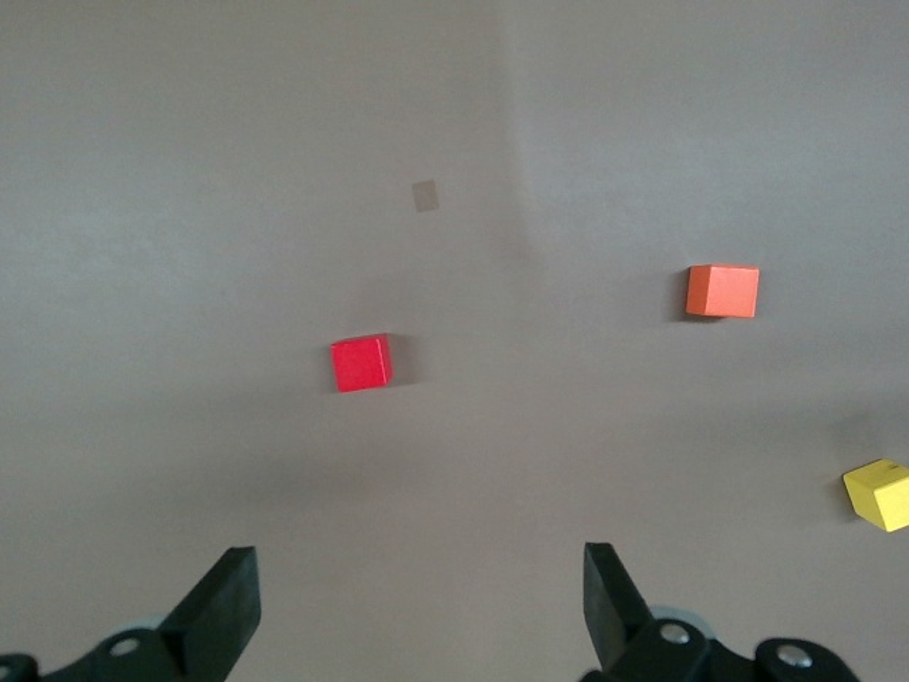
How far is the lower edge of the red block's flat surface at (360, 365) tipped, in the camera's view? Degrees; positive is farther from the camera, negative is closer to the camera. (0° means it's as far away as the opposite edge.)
6
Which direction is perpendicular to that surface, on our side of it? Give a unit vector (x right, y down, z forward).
[-0.04, 0.07, -1.00]
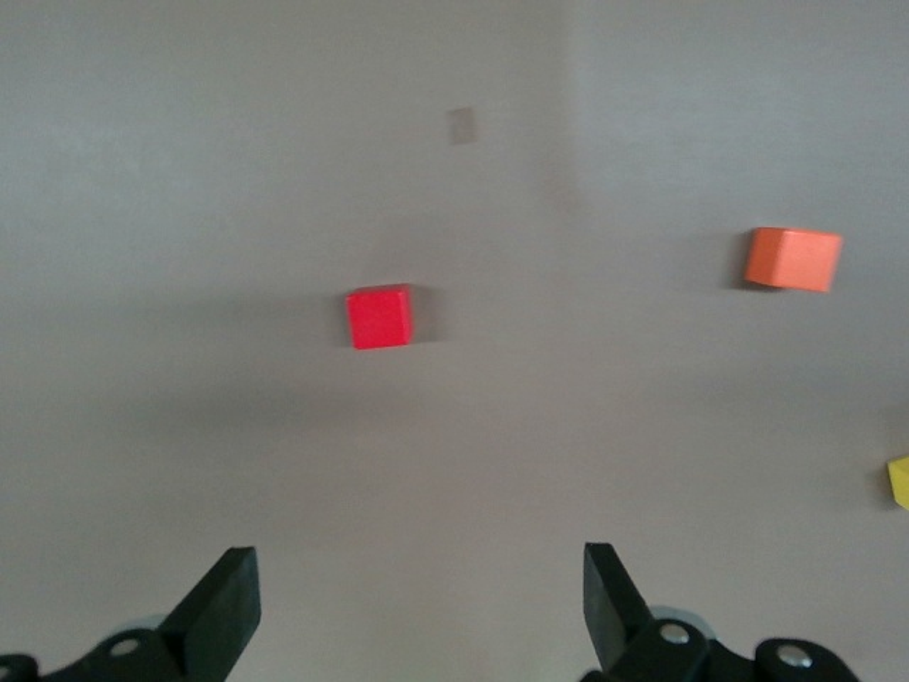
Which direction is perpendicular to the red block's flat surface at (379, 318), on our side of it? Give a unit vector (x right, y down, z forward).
[-0.04, 0.24, -0.97]
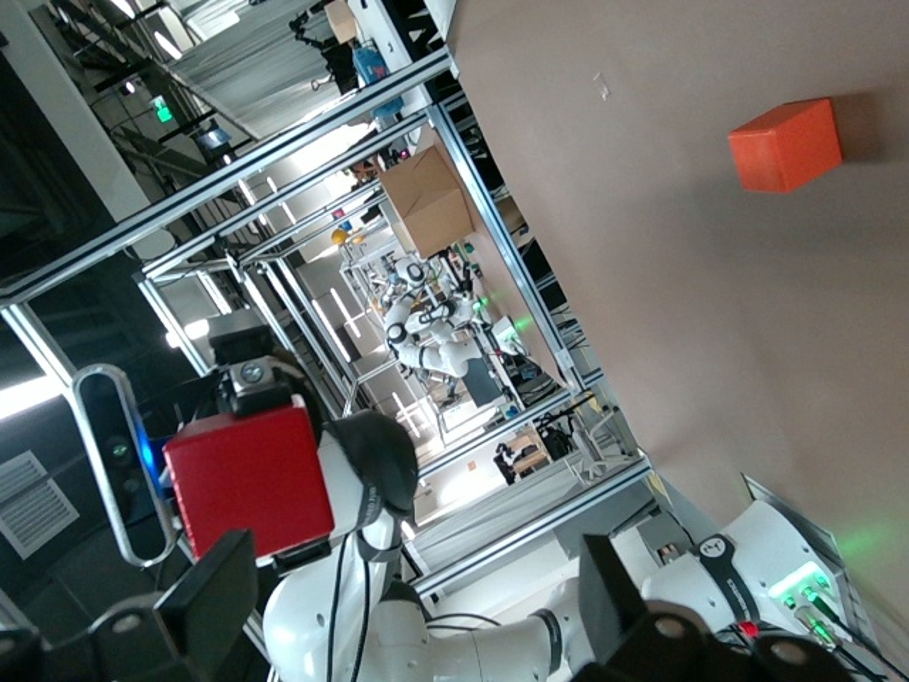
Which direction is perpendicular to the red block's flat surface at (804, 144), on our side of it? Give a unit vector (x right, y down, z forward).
[0.19, 0.30, -0.93]
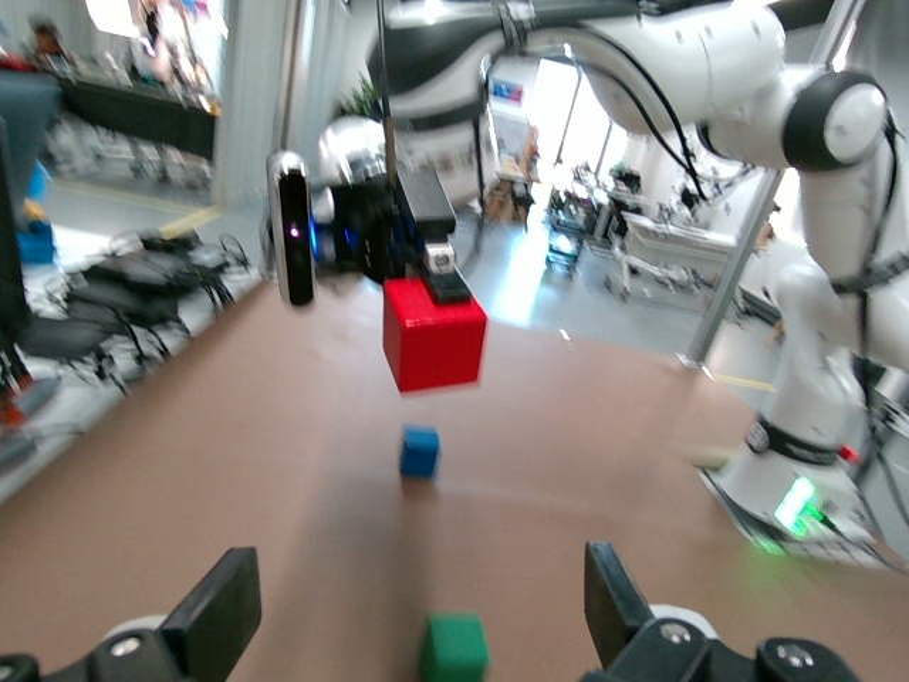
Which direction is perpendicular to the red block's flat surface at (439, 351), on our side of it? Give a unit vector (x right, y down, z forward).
[0.28, 0.53, -0.80]
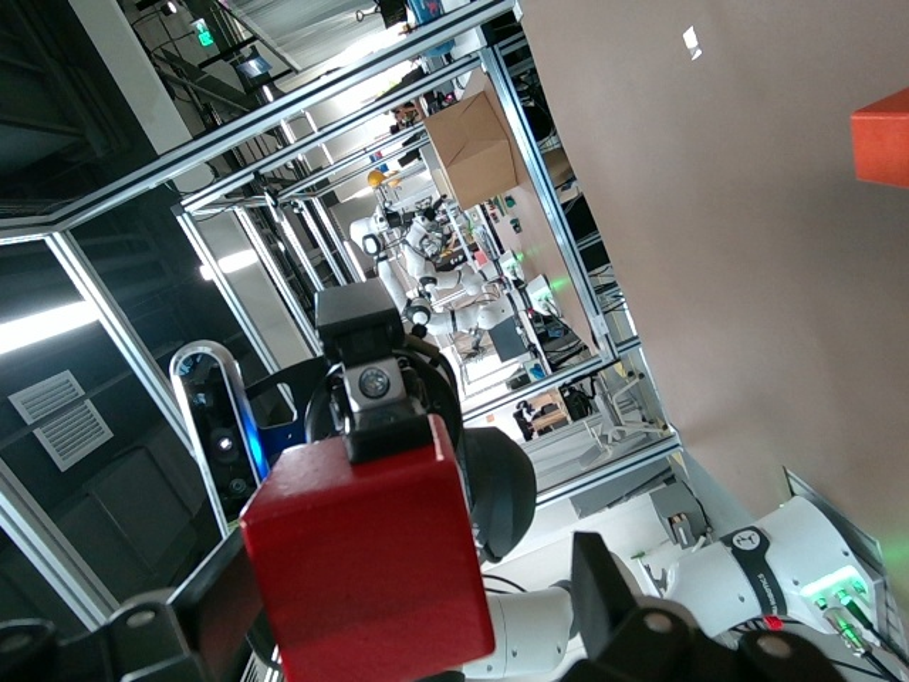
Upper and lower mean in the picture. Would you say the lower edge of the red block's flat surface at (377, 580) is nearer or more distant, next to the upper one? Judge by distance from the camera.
more distant
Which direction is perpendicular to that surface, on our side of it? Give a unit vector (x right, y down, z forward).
[0.08, 0.13, -0.99]
